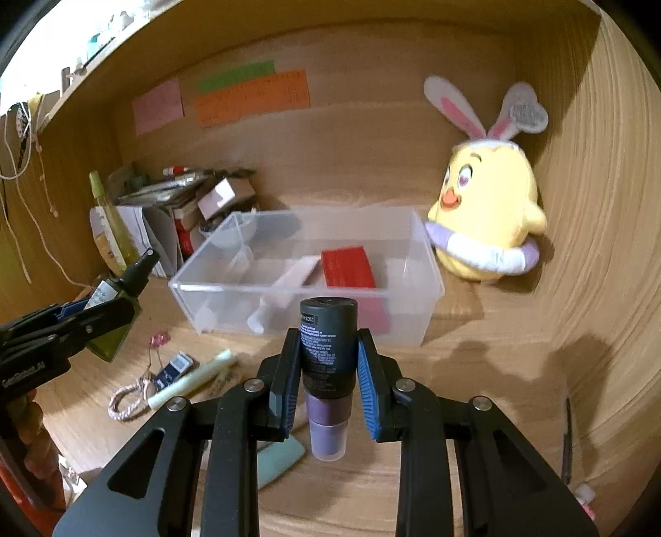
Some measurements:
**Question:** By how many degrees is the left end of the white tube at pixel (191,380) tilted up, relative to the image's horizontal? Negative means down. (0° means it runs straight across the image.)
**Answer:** -31

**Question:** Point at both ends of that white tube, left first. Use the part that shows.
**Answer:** (148,405) and (234,355)

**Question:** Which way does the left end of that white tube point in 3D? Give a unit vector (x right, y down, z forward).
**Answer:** x=-0.74, y=0.43, z=-0.52

